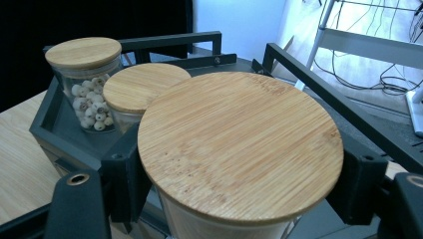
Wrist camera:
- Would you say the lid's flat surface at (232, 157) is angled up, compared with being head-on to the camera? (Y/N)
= Y
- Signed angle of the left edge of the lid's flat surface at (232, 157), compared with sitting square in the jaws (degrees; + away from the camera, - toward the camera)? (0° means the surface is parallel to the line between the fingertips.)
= 0
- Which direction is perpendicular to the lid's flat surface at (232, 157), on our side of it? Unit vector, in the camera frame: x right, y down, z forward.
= x=0.01, y=-0.71, z=-0.70
